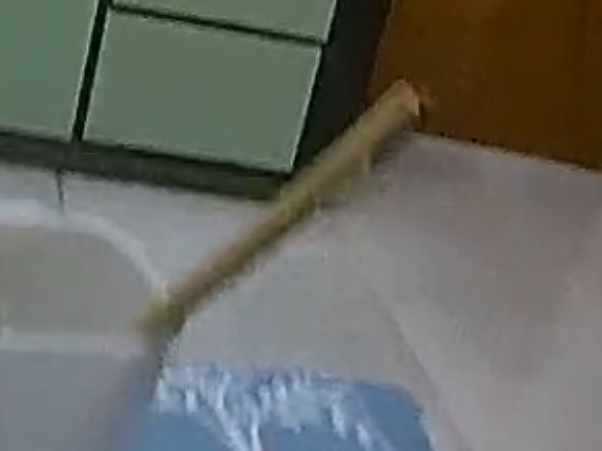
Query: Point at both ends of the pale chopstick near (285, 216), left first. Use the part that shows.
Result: (145, 335) and (421, 93)
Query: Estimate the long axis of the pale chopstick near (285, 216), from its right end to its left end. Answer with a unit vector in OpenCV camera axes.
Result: (-0.70, 0.58, 0.42)
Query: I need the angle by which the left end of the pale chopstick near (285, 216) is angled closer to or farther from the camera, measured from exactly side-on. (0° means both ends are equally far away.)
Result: 26° farther from the camera.
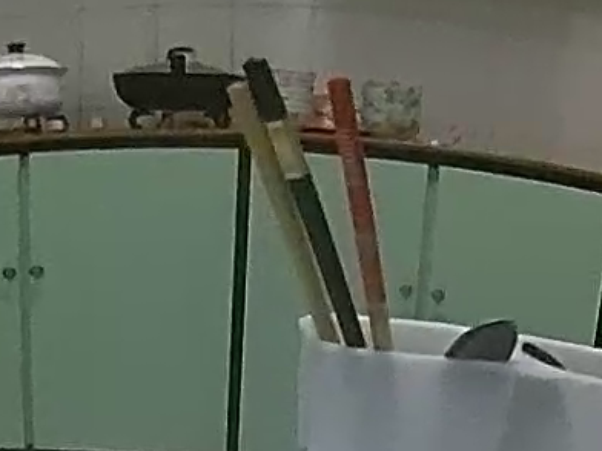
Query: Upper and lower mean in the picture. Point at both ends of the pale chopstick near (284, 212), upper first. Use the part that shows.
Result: (233, 84) and (331, 344)
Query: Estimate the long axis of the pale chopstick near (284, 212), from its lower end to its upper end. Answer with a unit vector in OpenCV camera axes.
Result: (-0.29, -0.89, -0.35)
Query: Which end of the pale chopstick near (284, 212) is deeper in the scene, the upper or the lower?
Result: The lower end.
